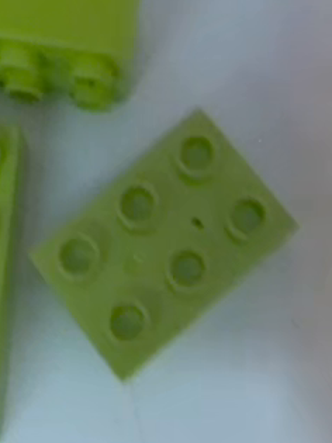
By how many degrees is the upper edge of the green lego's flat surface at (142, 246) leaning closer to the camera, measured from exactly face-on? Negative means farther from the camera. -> -7
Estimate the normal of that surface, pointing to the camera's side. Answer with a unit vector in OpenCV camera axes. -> x=0.00, y=-0.15, z=-0.99
